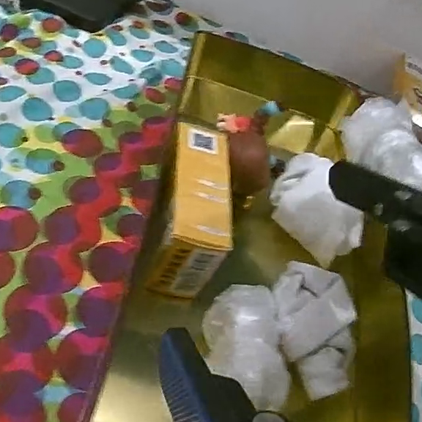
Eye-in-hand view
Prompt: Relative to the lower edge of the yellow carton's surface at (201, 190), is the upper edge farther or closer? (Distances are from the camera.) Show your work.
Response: Normal (right, down, forward): [0.36, -0.61, -0.71]
Result: Farther.

